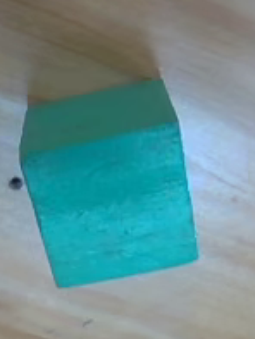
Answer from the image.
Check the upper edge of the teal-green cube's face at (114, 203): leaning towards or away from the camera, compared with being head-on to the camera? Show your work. Normal (right, down, forward): x=0.08, y=0.35, z=-0.93
Result: towards the camera
